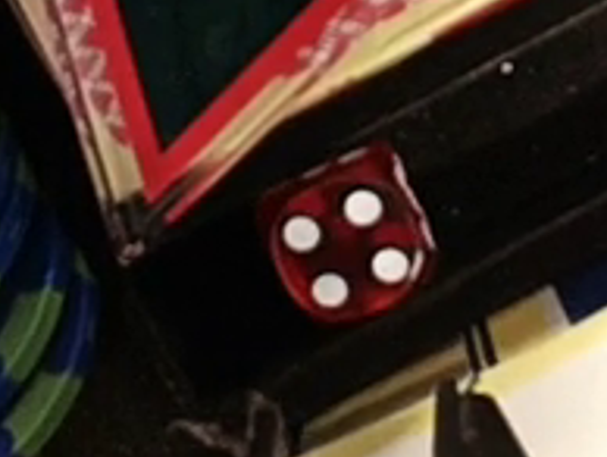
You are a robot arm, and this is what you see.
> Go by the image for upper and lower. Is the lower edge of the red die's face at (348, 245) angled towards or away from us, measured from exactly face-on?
Away.
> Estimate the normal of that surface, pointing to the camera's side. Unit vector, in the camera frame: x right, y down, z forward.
x=0.00, y=0.24, z=-0.97
